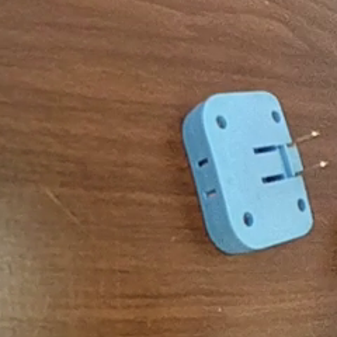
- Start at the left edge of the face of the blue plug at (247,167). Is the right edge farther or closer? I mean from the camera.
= Farther
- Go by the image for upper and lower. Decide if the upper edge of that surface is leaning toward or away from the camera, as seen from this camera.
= Away
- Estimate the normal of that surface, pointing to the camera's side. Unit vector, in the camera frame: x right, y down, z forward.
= [0.53, -0.28, -0.80]
